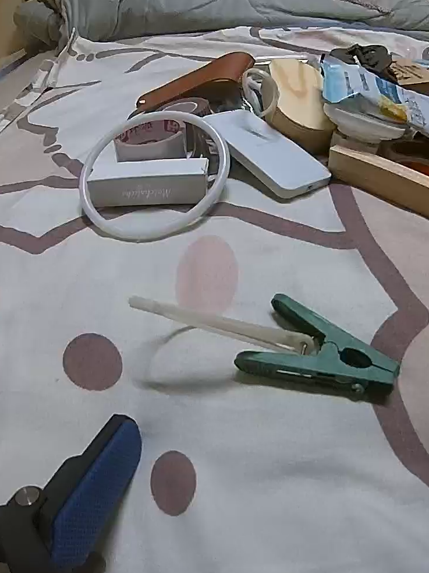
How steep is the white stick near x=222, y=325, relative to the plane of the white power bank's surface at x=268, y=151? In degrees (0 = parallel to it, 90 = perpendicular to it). 15°.
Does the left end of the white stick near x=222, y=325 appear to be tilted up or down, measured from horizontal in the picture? Up.
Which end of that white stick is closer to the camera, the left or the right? Right.
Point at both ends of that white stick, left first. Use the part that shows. x=128, y=301 and x=316, y=349
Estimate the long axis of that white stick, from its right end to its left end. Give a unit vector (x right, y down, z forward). x=-0.91, y=-0.20, z=0.37
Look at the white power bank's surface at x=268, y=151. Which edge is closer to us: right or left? Left.
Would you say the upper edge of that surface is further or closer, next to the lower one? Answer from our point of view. Further.
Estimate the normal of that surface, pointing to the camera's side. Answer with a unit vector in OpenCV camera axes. x=0.08, y=-0.58, z=-0.81
